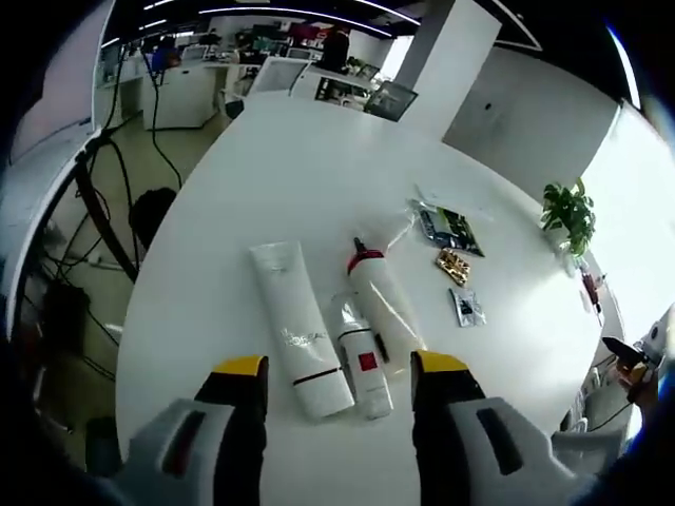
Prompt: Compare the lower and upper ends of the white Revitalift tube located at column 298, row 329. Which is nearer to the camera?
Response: lower

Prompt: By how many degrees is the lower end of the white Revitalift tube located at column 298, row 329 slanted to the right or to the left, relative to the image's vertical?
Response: right by 18 deg

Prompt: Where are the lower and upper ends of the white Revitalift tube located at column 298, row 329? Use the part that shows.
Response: column 330, row 414 and column 273, row 242

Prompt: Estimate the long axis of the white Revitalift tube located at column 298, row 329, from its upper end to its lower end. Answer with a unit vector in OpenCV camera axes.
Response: [0.36, 0.70, -0.62]

